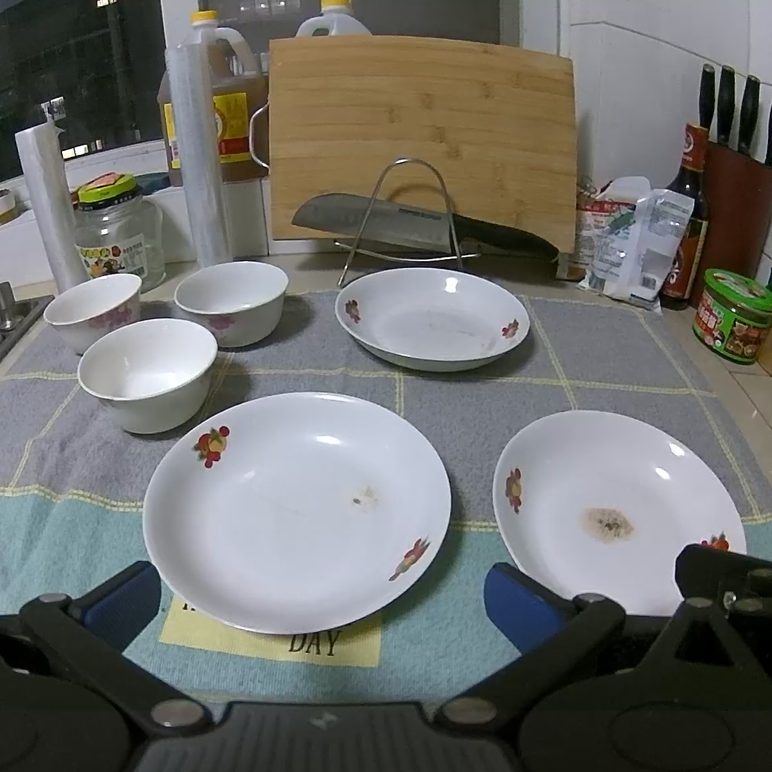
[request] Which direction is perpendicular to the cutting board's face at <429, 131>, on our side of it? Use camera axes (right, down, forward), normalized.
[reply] x=0.03, y=0.31, z=-0.95
